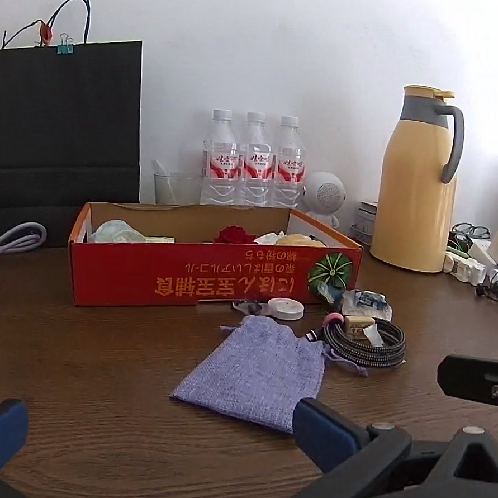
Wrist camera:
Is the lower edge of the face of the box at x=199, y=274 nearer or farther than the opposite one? farther
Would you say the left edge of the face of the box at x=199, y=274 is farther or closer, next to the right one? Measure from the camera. closer
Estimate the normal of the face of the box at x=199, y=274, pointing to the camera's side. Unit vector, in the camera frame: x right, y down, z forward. [0.28, 0.33, -0.90]
